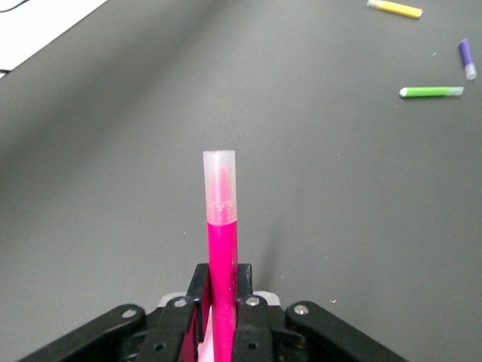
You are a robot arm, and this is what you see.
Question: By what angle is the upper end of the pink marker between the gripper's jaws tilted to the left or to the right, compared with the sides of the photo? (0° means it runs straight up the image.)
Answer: 1° left

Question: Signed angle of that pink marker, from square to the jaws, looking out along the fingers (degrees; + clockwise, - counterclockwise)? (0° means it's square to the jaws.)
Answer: 0

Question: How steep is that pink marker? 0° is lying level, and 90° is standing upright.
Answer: 39°

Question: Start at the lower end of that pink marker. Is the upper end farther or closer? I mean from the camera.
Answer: closer

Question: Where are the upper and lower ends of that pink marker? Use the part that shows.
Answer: 220,151 and 225,361

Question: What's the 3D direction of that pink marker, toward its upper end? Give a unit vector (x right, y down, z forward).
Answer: [-0.01, -0.99, -0.12]

